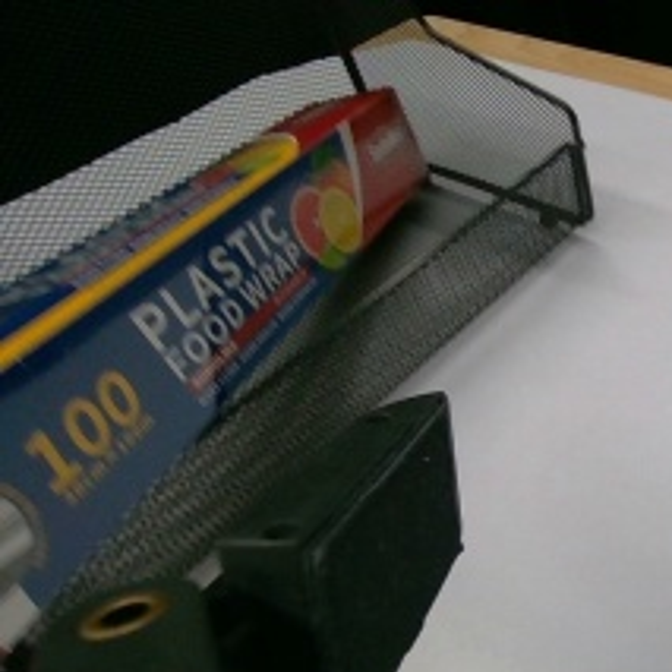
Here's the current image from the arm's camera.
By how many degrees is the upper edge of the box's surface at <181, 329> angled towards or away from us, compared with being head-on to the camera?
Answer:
7° away
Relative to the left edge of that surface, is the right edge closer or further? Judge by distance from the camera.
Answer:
Further
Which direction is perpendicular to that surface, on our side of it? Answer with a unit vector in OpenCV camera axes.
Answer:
x=0.75, y=-0.09, z=-0.66
